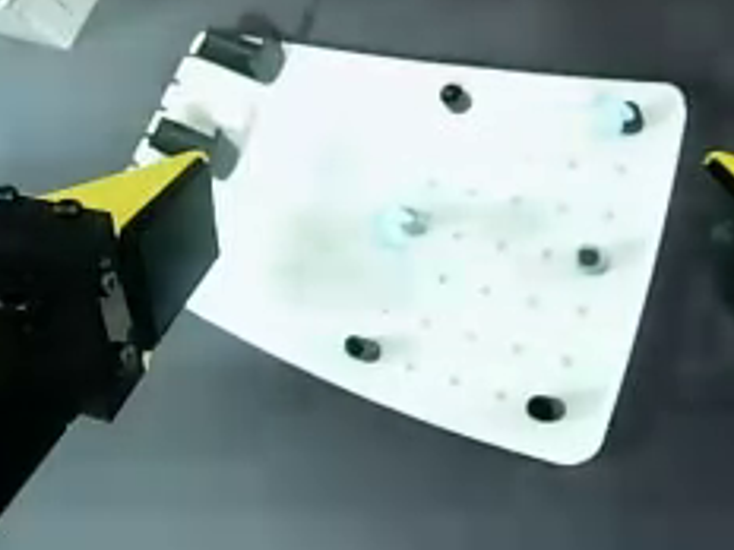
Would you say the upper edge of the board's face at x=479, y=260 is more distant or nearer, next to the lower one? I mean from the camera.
more distant

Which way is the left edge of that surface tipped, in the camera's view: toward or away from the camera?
away from the camera

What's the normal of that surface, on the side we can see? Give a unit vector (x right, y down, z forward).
(-0.50, -0.23, -0.84)

